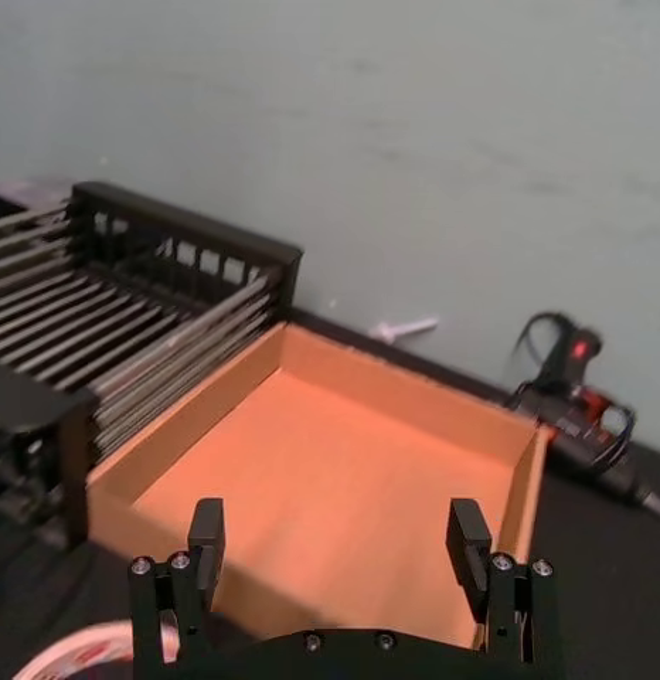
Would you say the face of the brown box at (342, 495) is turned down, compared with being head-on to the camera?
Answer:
No
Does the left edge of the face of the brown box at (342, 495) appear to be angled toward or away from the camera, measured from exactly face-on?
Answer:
Toward the camera
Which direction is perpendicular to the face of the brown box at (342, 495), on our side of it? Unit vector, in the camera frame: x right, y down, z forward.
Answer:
[0.18, -0.85, -0.49]
